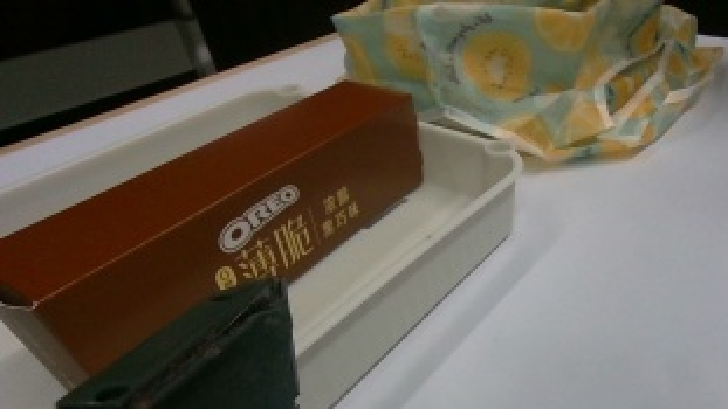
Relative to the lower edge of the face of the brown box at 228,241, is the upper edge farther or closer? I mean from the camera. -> closer
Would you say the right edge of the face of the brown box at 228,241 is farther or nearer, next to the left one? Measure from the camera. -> farther
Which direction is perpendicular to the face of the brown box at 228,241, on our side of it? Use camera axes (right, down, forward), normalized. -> (0.71, 0.24, -0.66)
